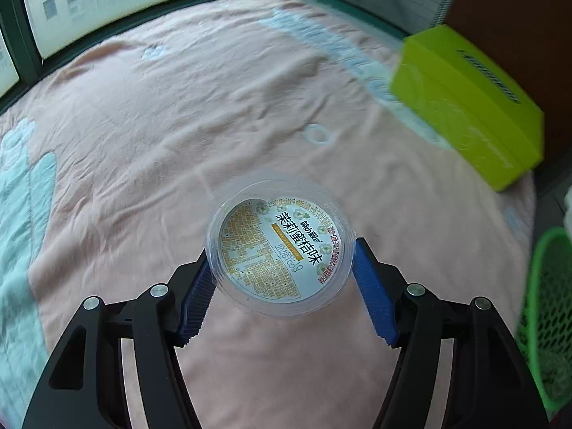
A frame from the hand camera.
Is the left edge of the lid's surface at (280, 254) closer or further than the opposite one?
closer
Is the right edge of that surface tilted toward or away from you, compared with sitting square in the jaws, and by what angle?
9° away from me
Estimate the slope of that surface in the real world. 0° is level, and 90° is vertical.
4°
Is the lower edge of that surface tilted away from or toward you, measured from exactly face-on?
toward me
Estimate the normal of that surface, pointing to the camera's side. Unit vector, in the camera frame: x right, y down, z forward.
(0.18, -0.43, -0.88)
